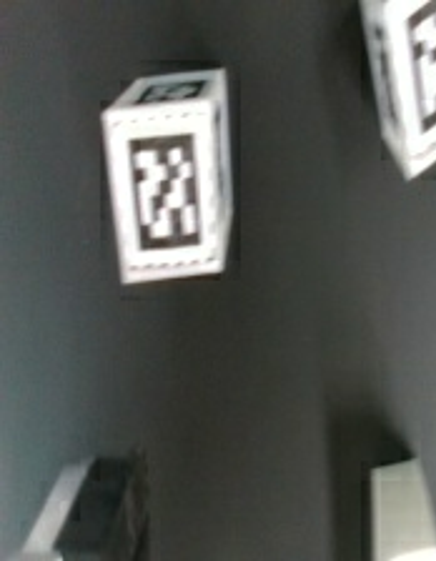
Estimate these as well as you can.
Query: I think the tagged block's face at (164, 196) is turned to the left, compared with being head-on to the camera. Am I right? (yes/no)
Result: Yes.
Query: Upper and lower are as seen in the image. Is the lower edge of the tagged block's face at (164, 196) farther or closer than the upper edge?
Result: Farther.
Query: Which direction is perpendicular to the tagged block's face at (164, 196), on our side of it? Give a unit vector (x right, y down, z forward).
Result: [-0.11, 0.41, -0.91]
